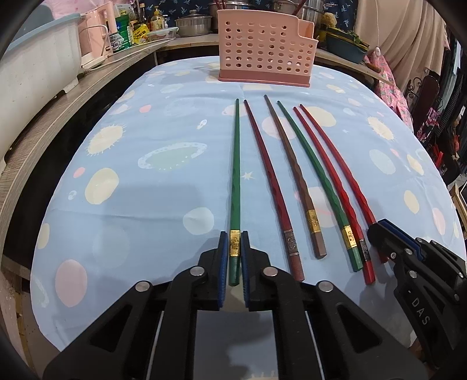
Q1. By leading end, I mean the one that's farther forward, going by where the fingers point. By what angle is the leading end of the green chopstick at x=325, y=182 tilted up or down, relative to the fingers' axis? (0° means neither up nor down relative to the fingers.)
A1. 40° up

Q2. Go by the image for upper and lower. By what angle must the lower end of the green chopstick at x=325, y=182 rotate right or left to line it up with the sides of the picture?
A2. turn it 26° left

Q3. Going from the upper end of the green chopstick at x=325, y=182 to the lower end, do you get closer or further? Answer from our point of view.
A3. closer

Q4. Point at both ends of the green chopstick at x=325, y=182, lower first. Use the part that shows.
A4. x=359, y=270 and x=277, y=101

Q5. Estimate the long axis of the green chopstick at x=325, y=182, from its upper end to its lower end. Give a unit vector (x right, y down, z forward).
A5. (0.14, 0.82, -0.56)

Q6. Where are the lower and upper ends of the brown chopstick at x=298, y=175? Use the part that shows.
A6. x=321, y=258 and x=264, y=95

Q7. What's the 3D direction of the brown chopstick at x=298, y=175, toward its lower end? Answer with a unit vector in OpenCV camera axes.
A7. (0.07, 0.82, -0.57)

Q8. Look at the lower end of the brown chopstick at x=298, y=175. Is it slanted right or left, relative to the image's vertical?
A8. right

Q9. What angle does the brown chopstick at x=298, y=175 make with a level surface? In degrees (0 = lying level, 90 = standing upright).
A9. 0°

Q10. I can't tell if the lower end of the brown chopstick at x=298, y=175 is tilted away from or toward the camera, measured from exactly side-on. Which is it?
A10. toward

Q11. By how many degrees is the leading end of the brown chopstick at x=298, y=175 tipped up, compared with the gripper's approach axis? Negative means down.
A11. 40

